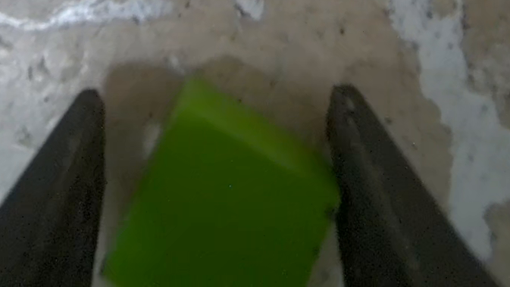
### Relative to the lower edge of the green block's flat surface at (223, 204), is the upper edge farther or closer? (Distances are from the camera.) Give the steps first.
Normal (right, down, forward): [0.01, 0.40, -0.92]
Result: Closer

